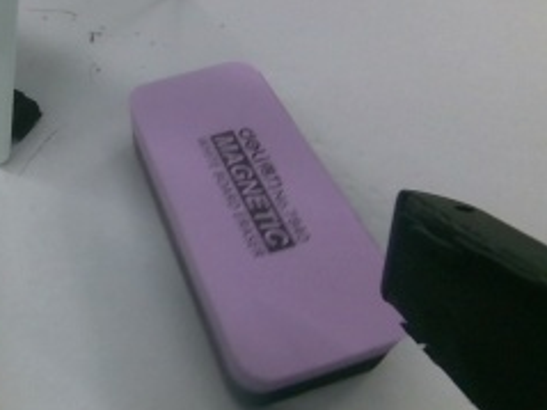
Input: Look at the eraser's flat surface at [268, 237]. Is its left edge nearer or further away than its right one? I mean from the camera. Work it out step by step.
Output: Normal (right, down, forward): (0.15, -0.53, -0.83)
Result: Nearer
